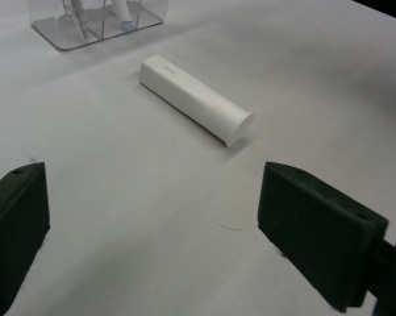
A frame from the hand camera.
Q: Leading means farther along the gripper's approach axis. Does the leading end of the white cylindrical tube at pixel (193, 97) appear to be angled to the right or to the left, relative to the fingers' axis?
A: To the left.
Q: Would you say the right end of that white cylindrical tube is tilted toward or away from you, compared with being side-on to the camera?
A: Toward me.
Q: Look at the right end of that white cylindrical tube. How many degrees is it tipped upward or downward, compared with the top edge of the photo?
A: 35° downward.
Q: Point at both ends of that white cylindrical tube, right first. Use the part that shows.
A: (244, 133) and (142, 62)
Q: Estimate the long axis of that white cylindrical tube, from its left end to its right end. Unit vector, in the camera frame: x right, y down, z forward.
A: (0.74, 0.61, -0.28)
